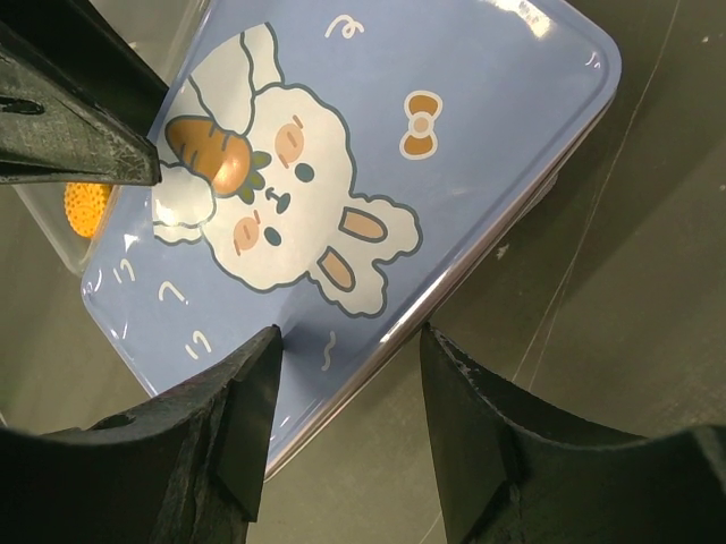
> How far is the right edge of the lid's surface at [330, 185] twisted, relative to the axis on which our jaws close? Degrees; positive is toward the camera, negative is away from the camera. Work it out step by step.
Normal (right, down, forward): (-0.38, 0.11, -0.92)
Line between the fingertips: (1.00, 0.01, 0.01)
Result: 23
